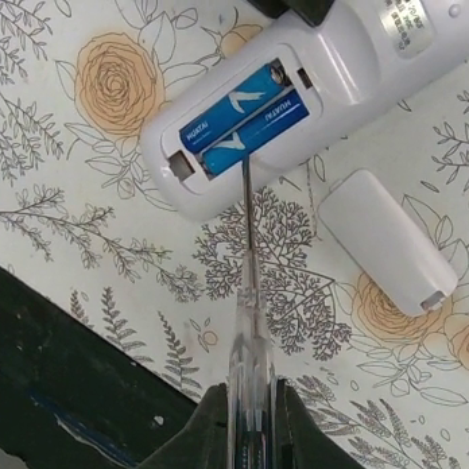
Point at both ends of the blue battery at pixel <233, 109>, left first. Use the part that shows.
<184, 145> and <284, 72>
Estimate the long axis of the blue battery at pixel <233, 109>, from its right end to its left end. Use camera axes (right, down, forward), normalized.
x=-0.79, y=0.47, z=0.40
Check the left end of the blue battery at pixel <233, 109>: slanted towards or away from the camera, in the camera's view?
away
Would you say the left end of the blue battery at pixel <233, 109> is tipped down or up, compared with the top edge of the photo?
down
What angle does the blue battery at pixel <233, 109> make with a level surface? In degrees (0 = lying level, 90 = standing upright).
0 deg
